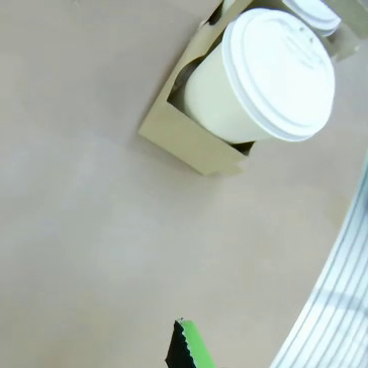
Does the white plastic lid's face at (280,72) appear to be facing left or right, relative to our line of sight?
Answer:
Right
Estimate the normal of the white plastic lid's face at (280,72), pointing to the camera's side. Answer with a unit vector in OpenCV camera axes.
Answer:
x=0.35, y=-0.02, z=-0.94
